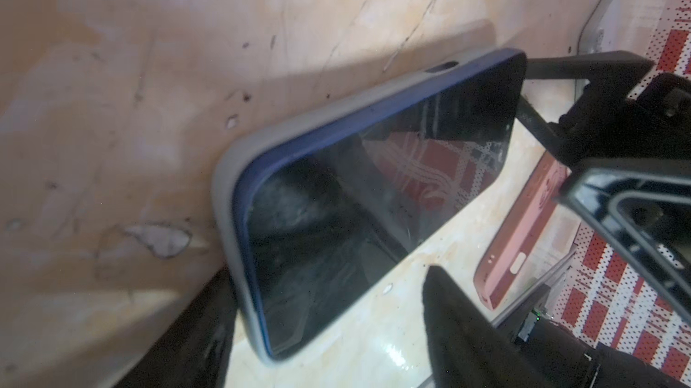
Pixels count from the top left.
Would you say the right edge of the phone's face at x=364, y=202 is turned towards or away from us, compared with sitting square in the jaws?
Away

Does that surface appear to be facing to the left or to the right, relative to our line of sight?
Right

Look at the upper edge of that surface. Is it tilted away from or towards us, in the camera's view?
Towards

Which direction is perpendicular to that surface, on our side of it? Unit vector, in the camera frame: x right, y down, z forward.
(0.64, 0.47, -0.61)

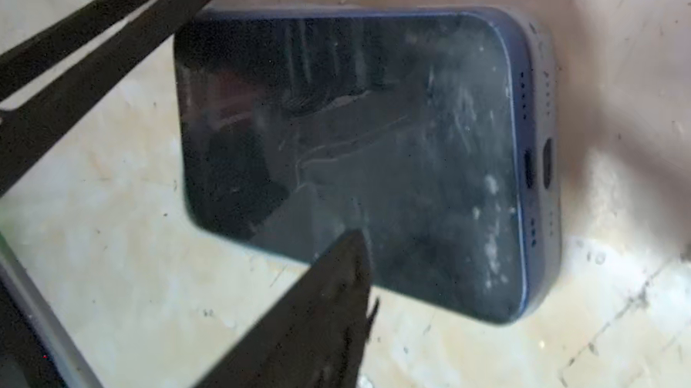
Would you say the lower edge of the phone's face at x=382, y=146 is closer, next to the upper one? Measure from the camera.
Nope

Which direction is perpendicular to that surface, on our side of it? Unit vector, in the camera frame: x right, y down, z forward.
(-0.73, 0.31, -0.61)

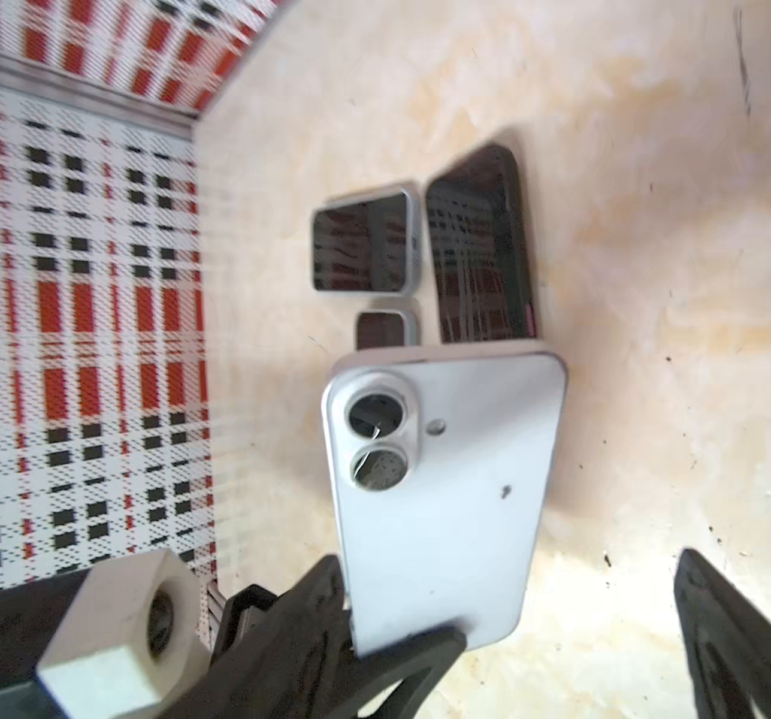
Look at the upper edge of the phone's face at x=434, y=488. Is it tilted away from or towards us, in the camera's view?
Towards

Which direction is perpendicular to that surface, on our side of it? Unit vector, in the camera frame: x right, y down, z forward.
(0.00, 0.52, -0.86)

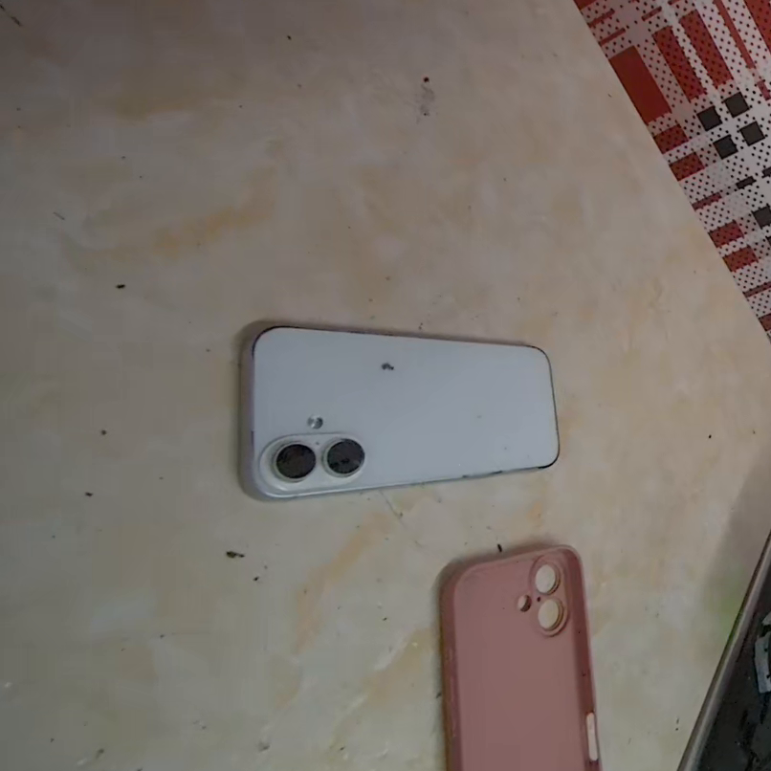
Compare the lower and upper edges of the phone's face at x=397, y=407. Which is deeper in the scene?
Upper

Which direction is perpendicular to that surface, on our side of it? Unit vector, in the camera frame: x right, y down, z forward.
(0.52, -0.27, -0.81)

